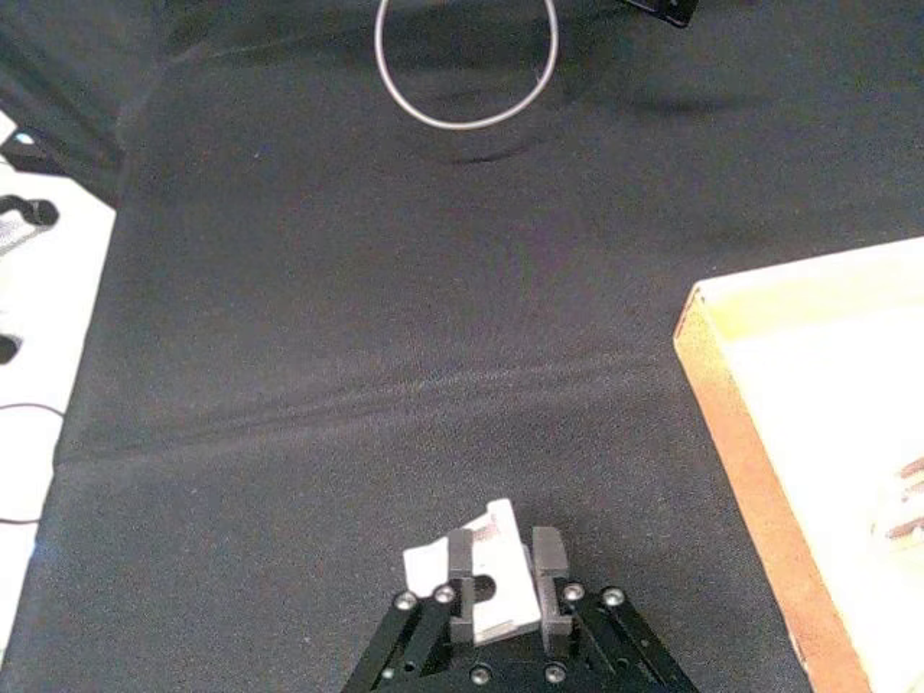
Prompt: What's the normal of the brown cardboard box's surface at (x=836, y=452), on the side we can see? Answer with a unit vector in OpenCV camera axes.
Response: (-0.09, -0.48, -0.87)

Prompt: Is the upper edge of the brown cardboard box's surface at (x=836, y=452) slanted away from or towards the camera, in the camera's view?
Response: away from the camera

